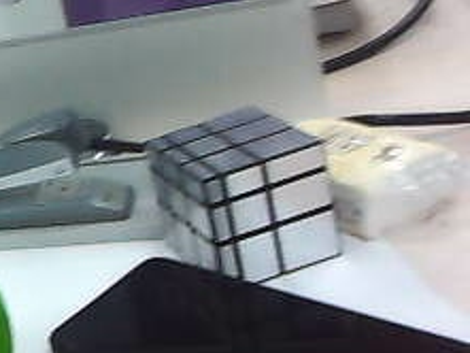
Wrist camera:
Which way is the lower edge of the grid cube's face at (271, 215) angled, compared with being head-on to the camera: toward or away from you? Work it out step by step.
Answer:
Normal (right, down, forward): (0.45, 0.30, -0.84)
Result: away
